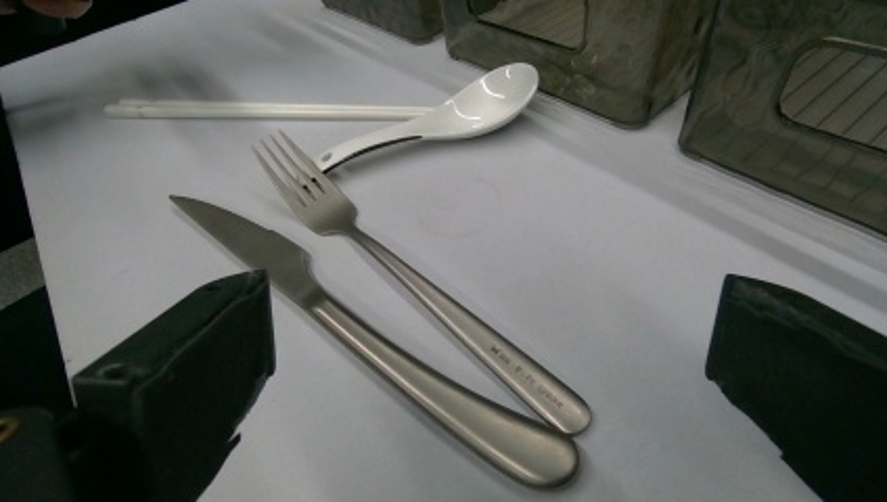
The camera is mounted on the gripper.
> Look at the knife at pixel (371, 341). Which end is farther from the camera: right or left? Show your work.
Ends: left (179, 188); right (564, 492)
Axis, right to left (right, down, forward): [-0.75, -0.43, 0.51]
Result: Left
